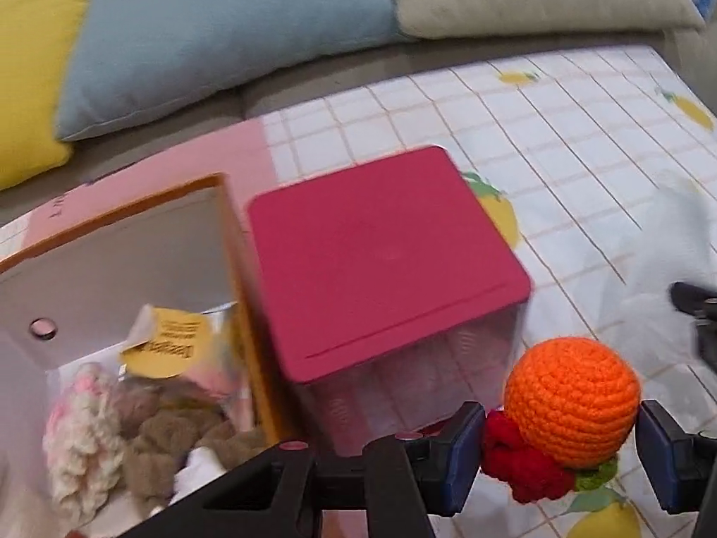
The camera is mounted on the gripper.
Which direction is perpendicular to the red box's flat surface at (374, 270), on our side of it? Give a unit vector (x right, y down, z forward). (-0.11, -0.61, -0.78)
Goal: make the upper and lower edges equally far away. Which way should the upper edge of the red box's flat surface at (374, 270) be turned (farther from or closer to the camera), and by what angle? turn it 38° closer to the camera
